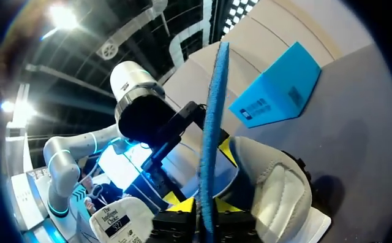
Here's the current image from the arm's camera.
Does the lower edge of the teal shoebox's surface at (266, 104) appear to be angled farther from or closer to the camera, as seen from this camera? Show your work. Normal (right, down, forward): (-0.69, 0.71, -0.11)
Result: farther
